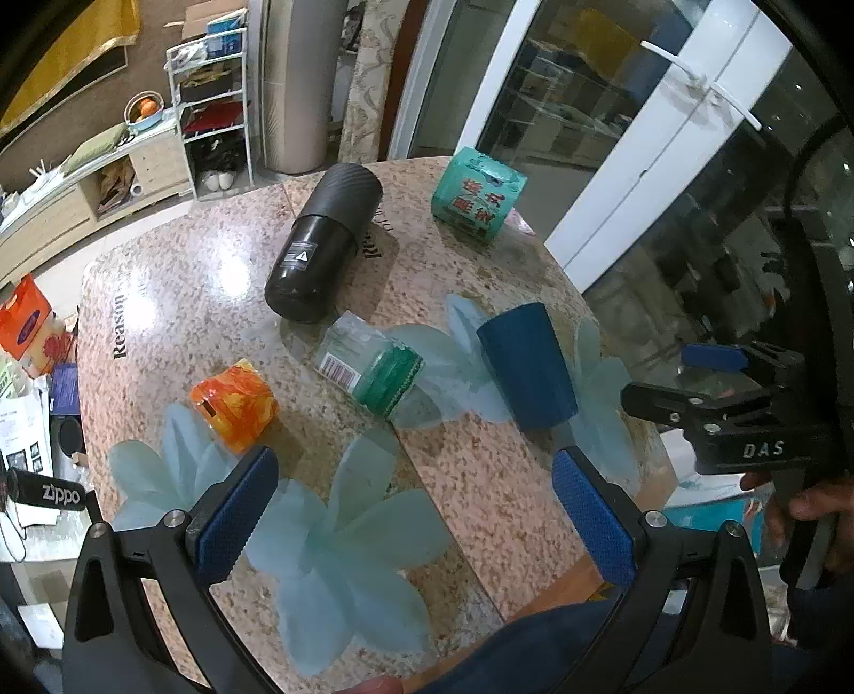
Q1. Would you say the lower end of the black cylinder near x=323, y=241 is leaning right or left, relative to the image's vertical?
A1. left

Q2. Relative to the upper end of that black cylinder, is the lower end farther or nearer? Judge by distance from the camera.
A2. nearer

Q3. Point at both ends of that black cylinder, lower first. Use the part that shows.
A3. x=286, y=318 and x=365, y=168

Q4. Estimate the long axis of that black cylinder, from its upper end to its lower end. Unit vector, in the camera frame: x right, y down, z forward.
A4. x=-0.23, y=0.89, z=-0.39

